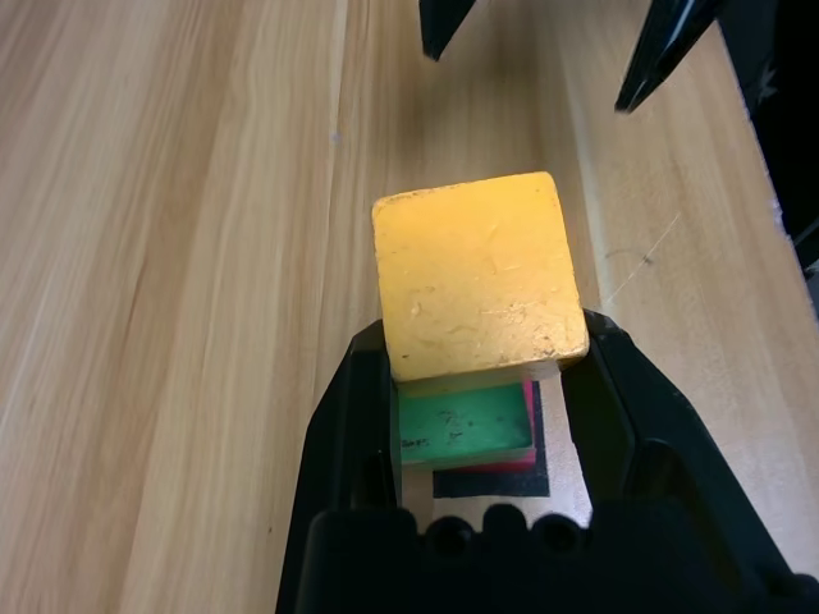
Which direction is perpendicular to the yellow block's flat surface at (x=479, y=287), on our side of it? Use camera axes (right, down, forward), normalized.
x=-0.17, y=-0.23, z=-0.96
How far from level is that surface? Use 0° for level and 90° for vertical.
9 degrees
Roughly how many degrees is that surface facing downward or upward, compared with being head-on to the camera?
16 degrees upward
